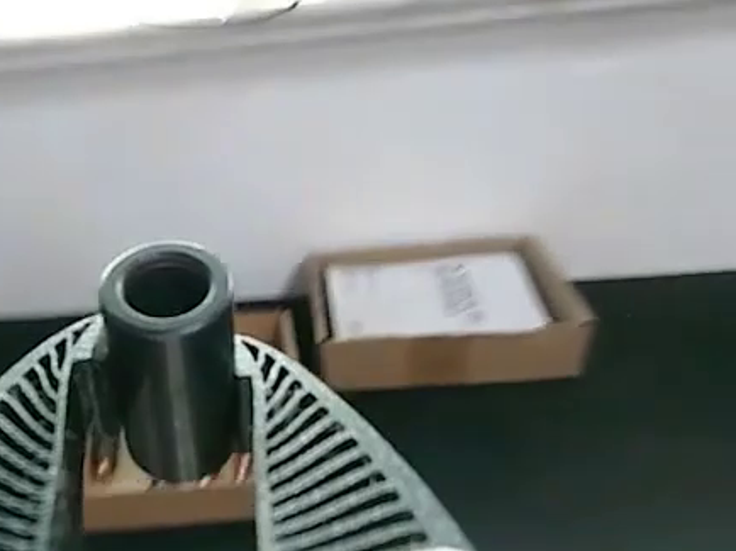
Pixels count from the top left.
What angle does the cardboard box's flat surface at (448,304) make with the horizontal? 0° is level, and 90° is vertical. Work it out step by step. Normal (right, down, forward): x=-0.03, y=-0.80, z=-0.60
Up: x=0.00, y=-0.79, z=-0.61
Result: 2 deg
